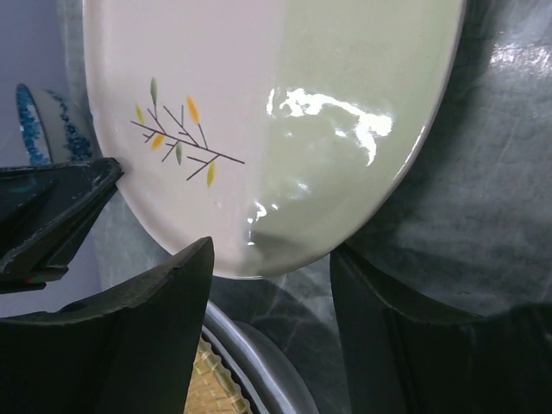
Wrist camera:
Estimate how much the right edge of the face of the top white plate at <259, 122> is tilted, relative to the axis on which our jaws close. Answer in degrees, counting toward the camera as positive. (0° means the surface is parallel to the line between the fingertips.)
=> 35
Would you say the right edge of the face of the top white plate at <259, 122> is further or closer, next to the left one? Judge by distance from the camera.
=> closer
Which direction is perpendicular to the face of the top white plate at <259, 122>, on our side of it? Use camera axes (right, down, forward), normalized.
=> x=-0.60, y=0.16, z=-0.78
